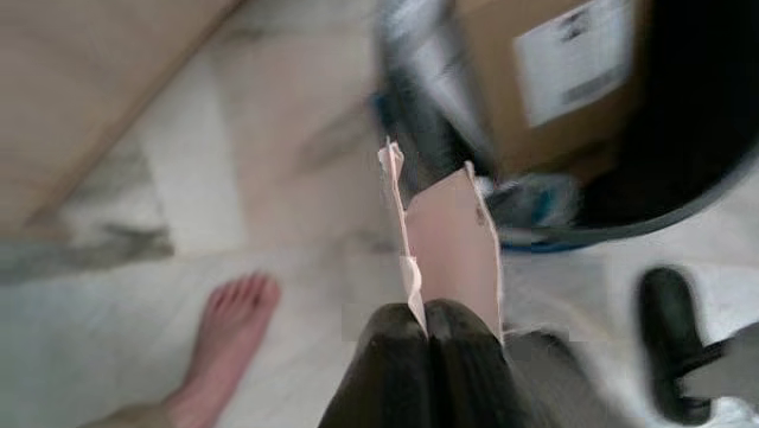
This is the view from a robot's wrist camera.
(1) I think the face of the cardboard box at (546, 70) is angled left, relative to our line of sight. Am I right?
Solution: No.
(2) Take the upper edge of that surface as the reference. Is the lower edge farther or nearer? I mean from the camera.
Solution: Farther.
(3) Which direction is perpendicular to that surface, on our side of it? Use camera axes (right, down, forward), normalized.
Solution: x=0.25, y=0.68, z=-0.69
